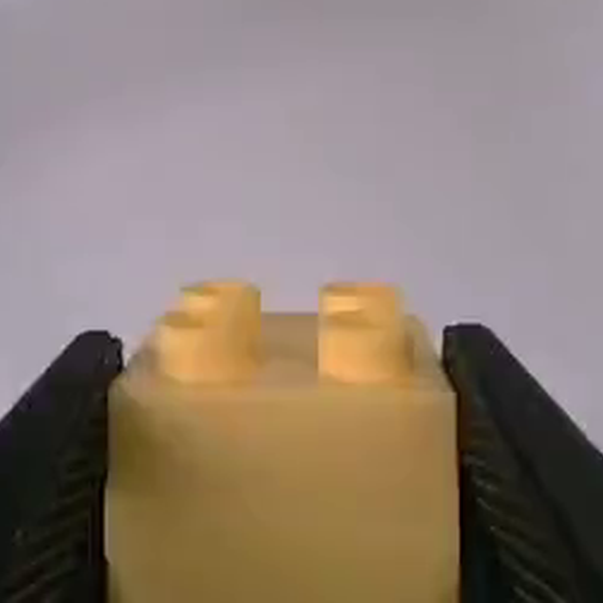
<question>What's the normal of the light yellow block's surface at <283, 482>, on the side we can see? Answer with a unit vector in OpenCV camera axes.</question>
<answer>x=-0.02, y=0.21, z=-0.98</answer>
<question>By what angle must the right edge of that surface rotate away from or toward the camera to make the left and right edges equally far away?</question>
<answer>turn it 3° away from the camera</answer>
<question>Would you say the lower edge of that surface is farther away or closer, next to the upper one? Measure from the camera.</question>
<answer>farther away</answer>
